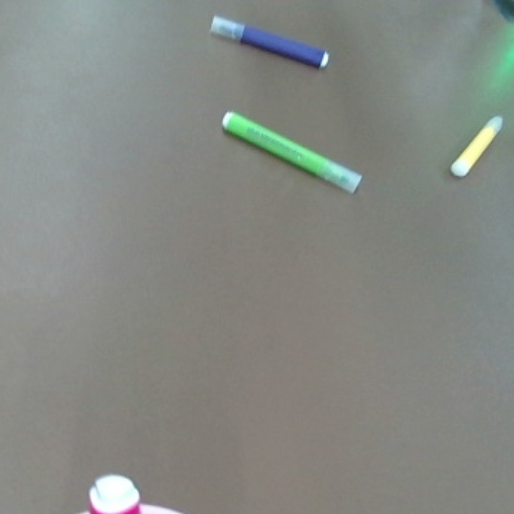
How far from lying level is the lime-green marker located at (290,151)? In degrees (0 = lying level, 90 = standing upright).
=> 1°
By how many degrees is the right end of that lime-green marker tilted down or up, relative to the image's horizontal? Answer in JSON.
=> {"direction": "down", "degrees": 26}
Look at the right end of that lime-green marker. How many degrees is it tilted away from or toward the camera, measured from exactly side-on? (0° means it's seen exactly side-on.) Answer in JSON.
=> {"direction": "toward", "degrees": 6}
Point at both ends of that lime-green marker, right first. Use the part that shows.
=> (358,185) and (223,118)
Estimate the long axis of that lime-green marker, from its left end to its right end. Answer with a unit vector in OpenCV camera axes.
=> x=0.88, y=0.47, z=-0.07
